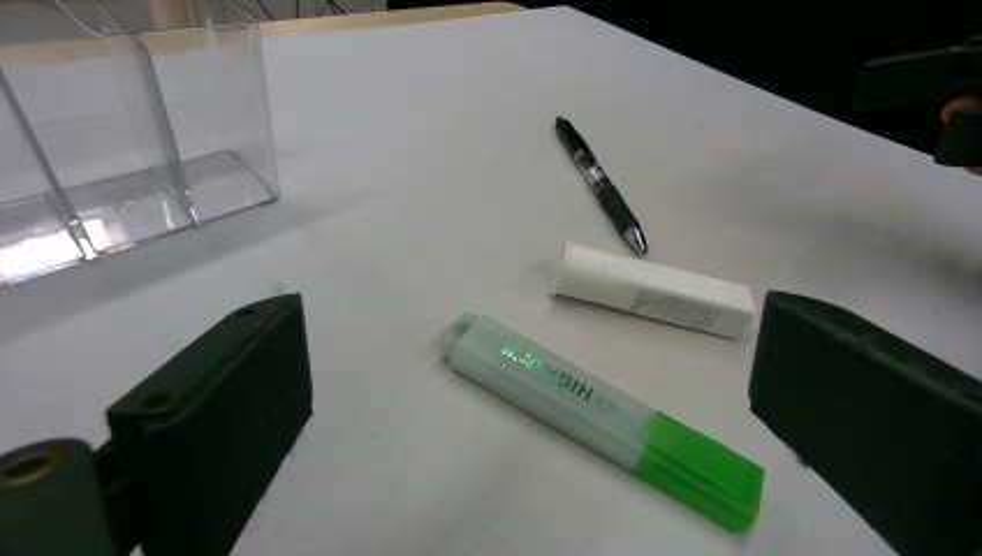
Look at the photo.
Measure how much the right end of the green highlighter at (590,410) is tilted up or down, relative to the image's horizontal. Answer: 29 deg down
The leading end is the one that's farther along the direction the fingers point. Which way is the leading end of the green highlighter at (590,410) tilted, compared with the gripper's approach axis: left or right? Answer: left
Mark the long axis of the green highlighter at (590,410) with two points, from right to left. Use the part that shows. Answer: (761,506) and (448,329)
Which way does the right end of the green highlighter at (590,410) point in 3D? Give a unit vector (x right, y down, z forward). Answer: (0.85, 0.44, -0.28)
